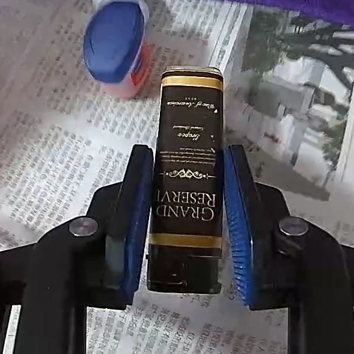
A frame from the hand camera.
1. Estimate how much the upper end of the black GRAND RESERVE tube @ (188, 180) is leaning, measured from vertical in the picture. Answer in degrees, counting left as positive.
-2
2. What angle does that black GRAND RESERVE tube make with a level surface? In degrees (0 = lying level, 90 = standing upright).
7 deg.
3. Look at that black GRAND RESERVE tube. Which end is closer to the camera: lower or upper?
Lower.
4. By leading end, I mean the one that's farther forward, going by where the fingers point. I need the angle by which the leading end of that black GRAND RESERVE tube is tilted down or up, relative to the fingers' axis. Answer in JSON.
{"direction": "up", "degrees": 38}
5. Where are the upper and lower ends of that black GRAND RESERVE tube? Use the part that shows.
(192, 67) and (183, 293)
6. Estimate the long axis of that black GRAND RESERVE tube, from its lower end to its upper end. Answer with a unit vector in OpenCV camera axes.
[0.05, -0.94, 0.33]
